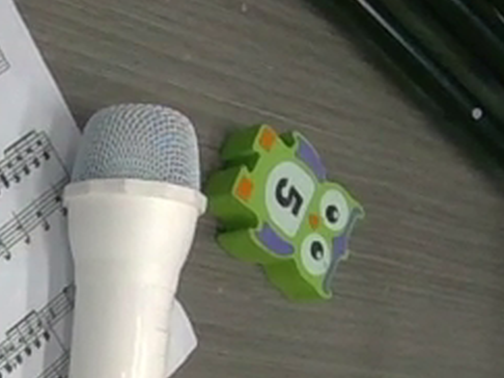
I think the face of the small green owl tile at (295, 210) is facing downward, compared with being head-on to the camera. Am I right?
Nope
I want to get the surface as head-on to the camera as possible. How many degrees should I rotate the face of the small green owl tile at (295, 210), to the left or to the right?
Turn it 49 deg left
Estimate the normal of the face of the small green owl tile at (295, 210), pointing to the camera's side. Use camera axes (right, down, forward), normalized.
[0.72, -0.16, -0.67]
